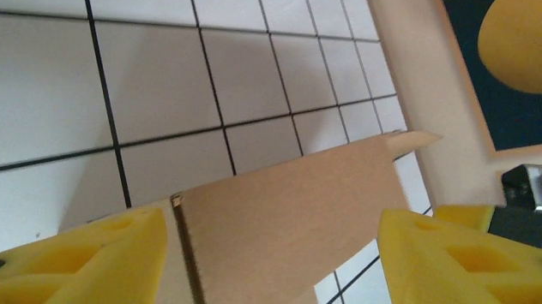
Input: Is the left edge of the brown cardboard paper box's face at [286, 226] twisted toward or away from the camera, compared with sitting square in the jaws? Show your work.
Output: Normal (right, down, forward): [0.65, -0.23, -0.73]
Line between the fingertips: [1.00, 0.00, 0.01]
Result: Toward the camera
